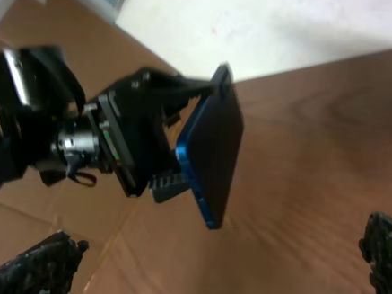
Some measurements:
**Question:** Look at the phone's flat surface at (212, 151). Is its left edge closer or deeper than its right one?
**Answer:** Closer

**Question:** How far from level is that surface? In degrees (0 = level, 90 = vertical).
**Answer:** 62 degrees

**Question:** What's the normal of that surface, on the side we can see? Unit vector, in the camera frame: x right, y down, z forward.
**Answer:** (0.91, -0.13, -0.40)

